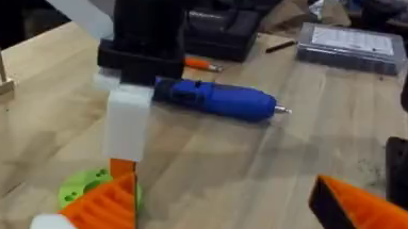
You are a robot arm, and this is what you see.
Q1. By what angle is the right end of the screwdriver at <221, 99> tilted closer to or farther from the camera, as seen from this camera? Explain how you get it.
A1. Ends: right <291, 112>; left <155, 87>
Axis, left to right (right, down, forward): x=0.96, y=0.20, z=-0.19
Result: 9° closer

